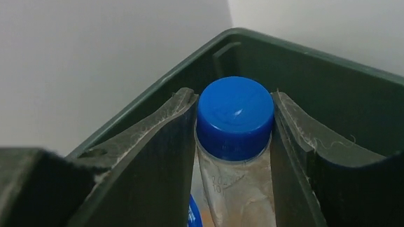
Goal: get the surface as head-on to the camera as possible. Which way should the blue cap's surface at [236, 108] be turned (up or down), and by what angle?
turn it down by 40 deg
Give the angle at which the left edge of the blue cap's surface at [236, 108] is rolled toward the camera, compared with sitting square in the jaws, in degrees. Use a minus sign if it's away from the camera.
0
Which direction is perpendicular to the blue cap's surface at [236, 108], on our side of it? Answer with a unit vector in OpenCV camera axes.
[-0.09, -0.63, -0.77]
